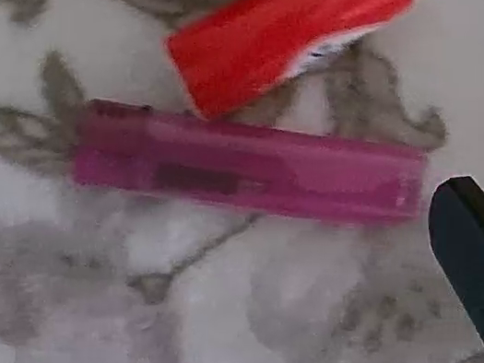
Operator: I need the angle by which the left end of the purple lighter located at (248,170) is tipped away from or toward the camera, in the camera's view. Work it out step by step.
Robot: Ends: left (74,137); right (423,193)
Axis, right to left (right, down, forward): (-0.98, -0.17, -0.10)
Result: toward by 7 deg
